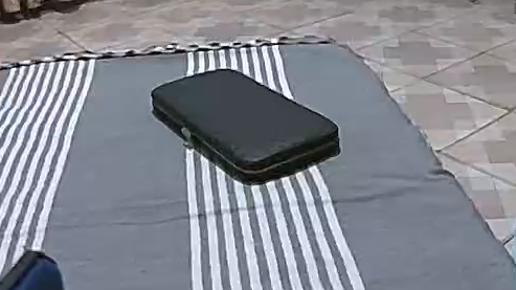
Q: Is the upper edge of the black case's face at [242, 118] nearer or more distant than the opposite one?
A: More distant
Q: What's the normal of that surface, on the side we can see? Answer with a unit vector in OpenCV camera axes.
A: [-0.07, -0.87, -0.49]
